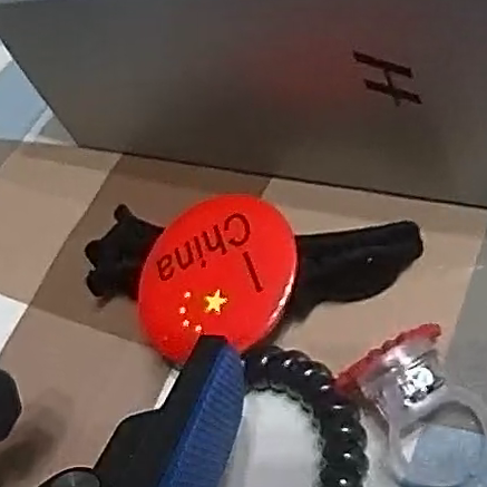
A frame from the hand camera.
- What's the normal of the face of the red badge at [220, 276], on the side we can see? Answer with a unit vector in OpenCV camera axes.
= x=-0.45, y=-0.45, z=-0.77
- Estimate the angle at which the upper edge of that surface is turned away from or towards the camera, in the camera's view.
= 28° away
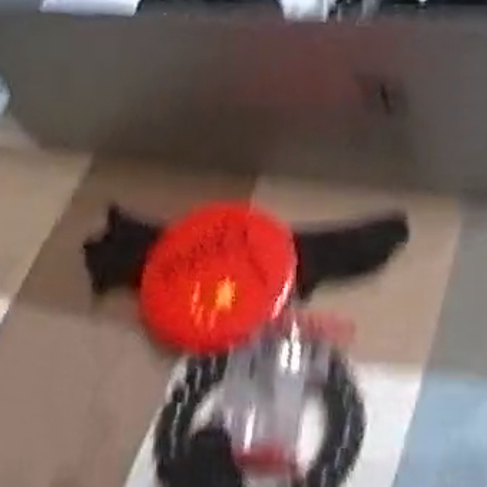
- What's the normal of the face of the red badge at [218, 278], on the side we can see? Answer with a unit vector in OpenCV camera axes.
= x=-0.34, y=-0.51, z=-0.79
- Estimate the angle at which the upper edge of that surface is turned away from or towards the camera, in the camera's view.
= 31° away
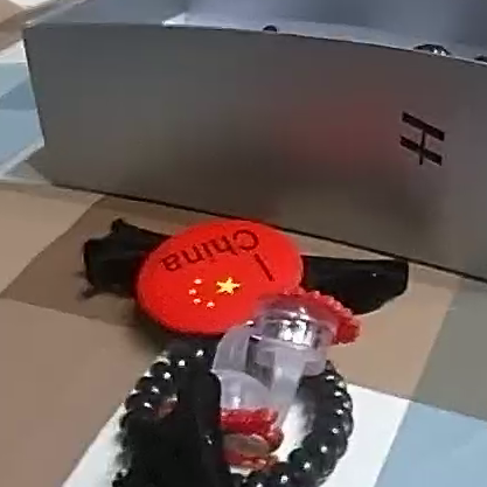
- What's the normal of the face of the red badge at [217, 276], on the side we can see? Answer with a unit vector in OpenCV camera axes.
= x=-0.11, y=-0.76, z=-0.65
